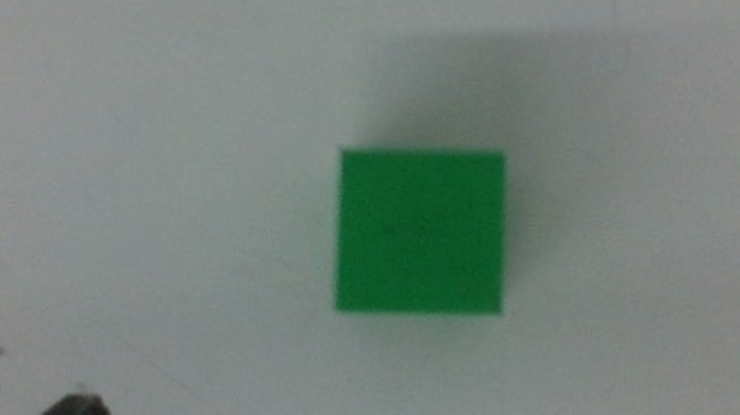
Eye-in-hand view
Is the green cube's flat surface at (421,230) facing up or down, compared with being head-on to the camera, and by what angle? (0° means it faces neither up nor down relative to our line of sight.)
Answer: Up by 1 degree
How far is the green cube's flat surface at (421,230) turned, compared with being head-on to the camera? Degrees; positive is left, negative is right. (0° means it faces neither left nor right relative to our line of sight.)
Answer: -3
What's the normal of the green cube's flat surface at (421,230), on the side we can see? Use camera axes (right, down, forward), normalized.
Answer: x=0.00, y=-0.04, z=-1.00
